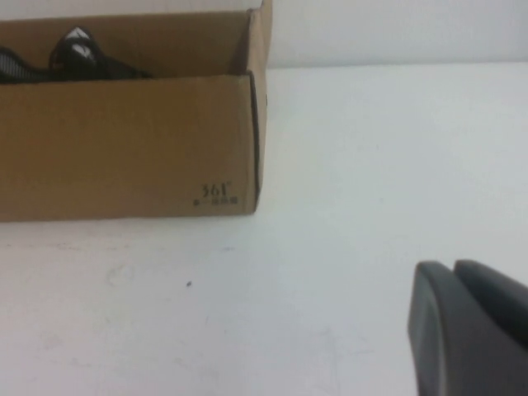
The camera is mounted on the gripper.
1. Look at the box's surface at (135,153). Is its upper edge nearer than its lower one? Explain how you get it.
Normal (right, down, forward): (0.00, 0.61, -0.79)
Result: Yes
